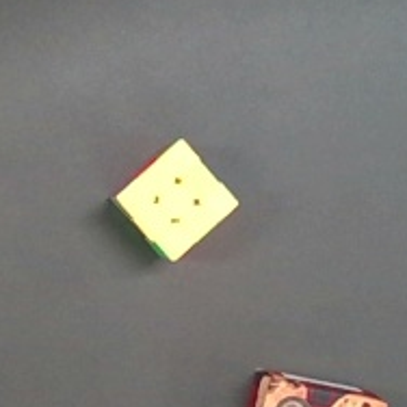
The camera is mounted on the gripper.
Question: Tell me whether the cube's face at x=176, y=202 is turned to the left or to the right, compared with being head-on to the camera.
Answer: Right.

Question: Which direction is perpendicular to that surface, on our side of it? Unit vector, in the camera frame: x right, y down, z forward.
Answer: x=0.18, y=0.03, z=-0.98

